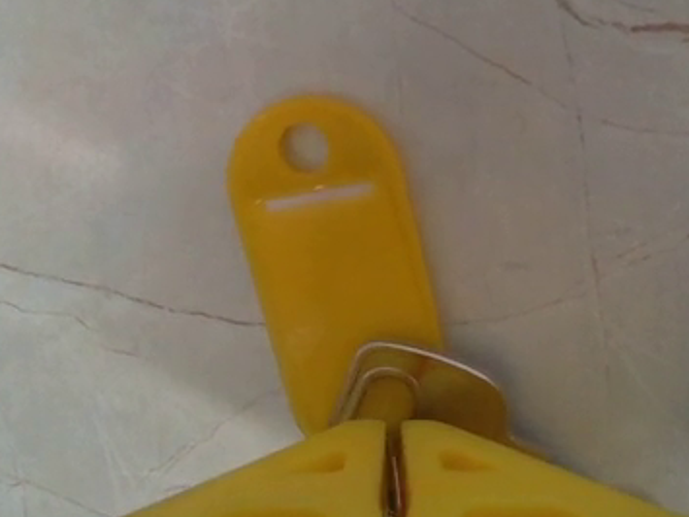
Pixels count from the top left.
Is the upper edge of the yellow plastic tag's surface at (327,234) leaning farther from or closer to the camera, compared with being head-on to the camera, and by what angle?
Closer by 17 degrees

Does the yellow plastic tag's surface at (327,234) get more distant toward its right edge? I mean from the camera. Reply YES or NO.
NO

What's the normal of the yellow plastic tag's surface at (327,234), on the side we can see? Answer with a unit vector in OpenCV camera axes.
[-0.32, 0.31, -0.90]

